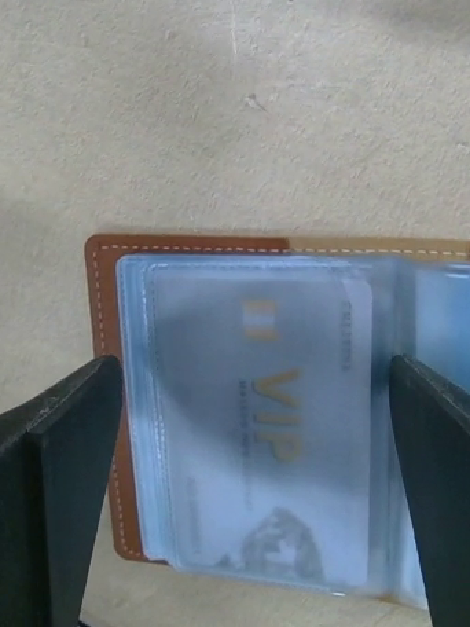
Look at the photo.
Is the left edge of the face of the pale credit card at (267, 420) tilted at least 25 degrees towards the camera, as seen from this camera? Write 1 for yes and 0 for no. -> 0
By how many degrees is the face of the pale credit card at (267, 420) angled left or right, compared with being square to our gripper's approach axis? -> 18 degrees left.
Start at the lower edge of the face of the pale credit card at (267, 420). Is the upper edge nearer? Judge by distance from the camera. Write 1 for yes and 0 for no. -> 1
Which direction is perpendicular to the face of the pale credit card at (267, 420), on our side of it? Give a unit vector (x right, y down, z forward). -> [-0.30, 0.25, -0.92]
